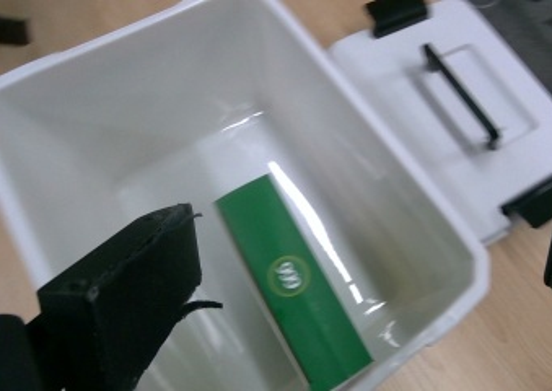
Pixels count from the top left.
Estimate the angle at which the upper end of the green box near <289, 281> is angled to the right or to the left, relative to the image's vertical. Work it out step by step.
Ends: upper <238, 188>; lower <345, 381>
Result: 29° to the left
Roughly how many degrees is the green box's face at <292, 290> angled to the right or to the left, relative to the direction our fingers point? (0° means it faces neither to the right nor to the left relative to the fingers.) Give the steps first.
Normal (right, down, forward): (-0.17, -0.34, -0.93)
Fingers: (0.17, -0.31, 0.94)
Result: 0°
